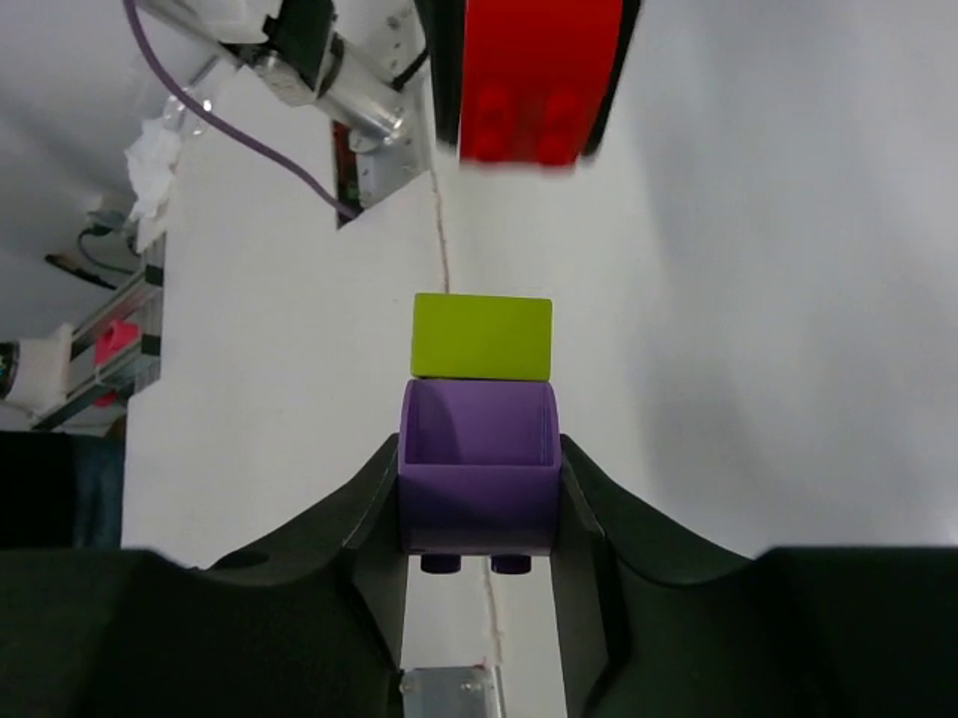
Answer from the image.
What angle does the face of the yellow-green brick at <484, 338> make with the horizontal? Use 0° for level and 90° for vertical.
40°
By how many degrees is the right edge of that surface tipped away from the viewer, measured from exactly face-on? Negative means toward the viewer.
3
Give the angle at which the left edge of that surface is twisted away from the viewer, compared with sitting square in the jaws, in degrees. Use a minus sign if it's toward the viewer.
-3
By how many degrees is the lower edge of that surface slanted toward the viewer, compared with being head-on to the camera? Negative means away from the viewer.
12
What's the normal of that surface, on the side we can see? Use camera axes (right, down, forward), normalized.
(0.04, -0.17, -0.98)
